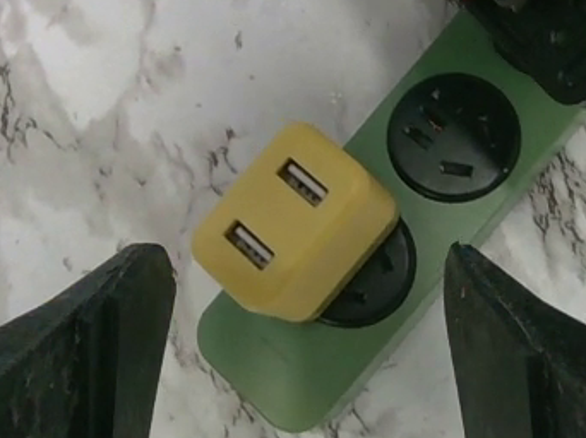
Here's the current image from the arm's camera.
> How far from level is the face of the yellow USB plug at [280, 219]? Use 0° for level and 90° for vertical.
6 degrees
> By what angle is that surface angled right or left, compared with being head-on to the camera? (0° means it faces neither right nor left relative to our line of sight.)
Left by 10 degrees
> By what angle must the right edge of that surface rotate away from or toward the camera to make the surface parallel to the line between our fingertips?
Turn it away from the camera by 5 degrees
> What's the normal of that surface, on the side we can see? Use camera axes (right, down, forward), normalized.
x=-0.15, y=-0.06, z=-0.99
